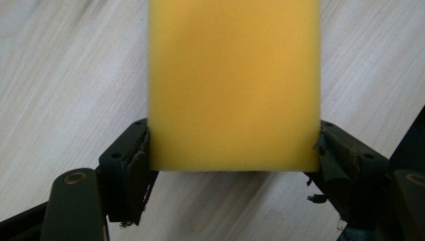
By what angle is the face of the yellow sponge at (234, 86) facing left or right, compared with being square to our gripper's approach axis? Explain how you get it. Normal (right, down, forward): x=-0.03, y=0.02, z=-1.00
Fingers: x=0.00, y=-0.30, z=0.95
Result: 2 degrees left
